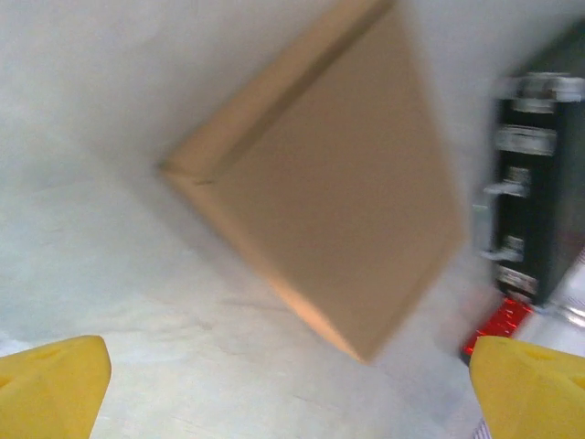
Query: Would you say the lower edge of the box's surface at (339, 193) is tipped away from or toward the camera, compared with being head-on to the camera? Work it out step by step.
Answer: Normal (right, down, forward): (0.60, 0.27, -0.75)
Result: away
